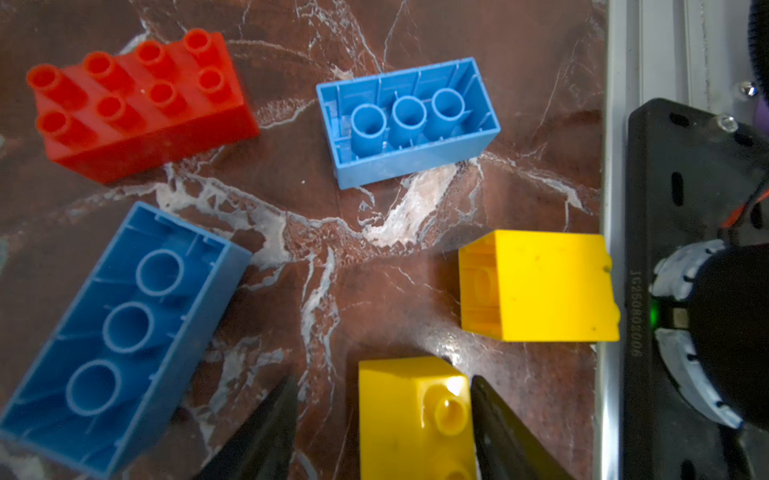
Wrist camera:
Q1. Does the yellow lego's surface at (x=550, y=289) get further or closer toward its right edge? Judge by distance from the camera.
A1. further

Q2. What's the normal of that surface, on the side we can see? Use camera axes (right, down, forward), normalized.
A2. (0.12, -0.21, -0.97)

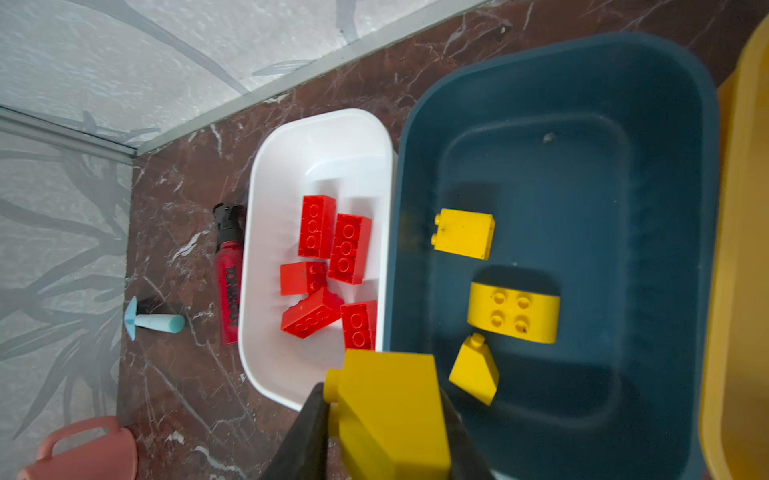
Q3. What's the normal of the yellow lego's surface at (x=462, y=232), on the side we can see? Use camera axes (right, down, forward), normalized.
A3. (-0.45, -0.07, -0.89)

